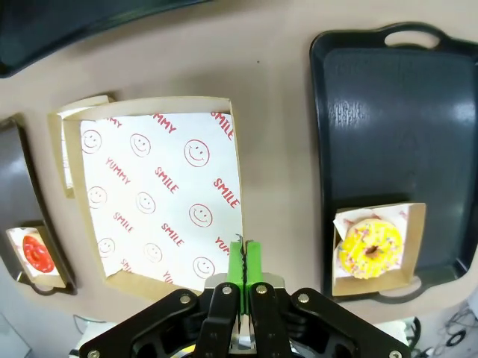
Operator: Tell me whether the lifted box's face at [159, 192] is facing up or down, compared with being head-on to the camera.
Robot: Down.
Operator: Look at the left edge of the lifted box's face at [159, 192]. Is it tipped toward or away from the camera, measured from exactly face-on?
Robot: Away from the camera.
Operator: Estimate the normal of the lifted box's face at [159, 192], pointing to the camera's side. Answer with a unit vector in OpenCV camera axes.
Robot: (-0.23, 0.30, -0.93)
